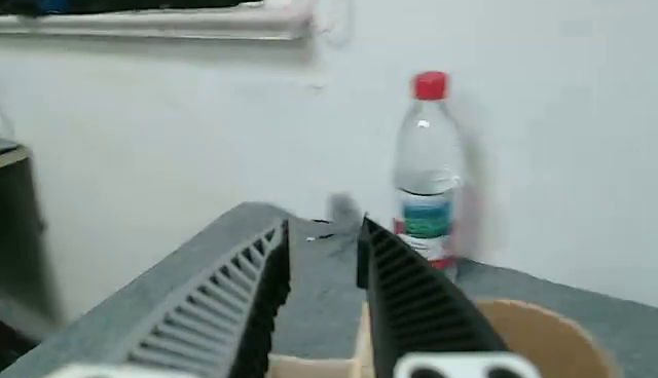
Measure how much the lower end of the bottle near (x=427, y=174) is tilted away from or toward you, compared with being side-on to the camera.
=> 17° away from me
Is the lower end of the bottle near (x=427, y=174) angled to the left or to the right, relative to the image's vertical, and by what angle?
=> 0°
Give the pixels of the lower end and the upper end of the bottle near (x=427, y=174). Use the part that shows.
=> (x=427, y=279) and (x=427, y=72)
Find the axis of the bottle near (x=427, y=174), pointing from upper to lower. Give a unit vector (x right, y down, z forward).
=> (0.05, 0.95, 0.30)
